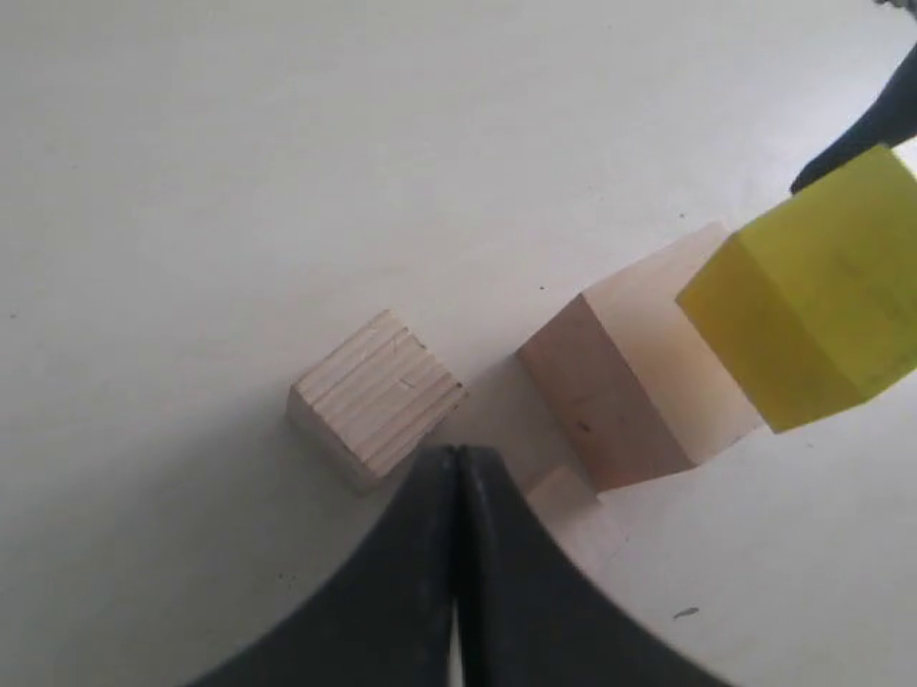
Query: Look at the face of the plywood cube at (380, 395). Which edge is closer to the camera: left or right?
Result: The left edge
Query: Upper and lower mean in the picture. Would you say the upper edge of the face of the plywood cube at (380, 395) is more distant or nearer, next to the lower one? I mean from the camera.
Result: More distant
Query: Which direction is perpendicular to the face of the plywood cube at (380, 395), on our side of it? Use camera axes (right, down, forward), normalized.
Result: x=0.25, y=-0.32, z=-0.91
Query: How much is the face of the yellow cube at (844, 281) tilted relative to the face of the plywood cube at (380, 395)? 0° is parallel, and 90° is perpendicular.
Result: 39 degrees
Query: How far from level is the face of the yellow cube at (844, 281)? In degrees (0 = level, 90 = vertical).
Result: 40 degrees
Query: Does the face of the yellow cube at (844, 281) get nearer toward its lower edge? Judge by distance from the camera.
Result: Yes
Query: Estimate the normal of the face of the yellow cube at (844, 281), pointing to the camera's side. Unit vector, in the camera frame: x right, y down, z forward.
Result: x=-0.39, y=-0.11, z=-0.92
